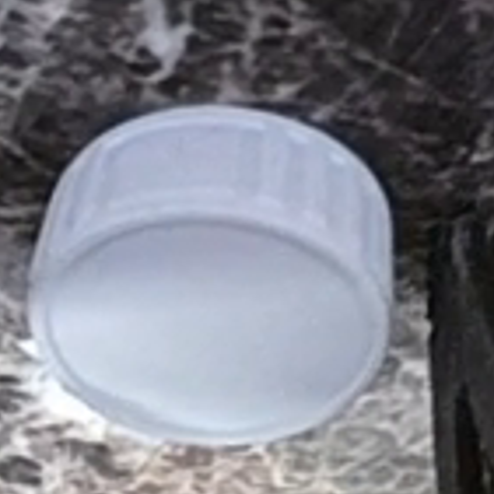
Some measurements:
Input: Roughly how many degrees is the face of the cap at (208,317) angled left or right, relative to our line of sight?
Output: 3 deg left.
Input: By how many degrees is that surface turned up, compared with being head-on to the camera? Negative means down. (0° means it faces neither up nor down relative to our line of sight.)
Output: -44
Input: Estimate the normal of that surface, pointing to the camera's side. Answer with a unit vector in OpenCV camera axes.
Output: [-0.01, 0.66, -0.75]
